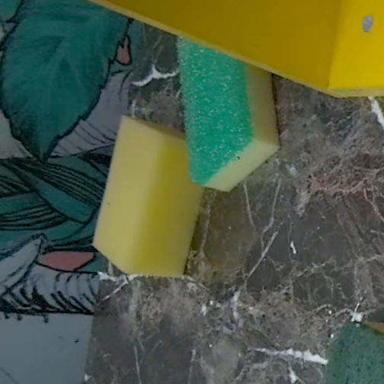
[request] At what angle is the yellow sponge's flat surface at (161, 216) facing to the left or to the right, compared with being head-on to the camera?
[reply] 15 degrees to the right
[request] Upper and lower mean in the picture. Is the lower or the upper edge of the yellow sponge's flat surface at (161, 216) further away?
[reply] The lower edge
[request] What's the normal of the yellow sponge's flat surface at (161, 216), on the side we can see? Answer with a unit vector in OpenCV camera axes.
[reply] x=0.28, y=0.20, z=-0.94
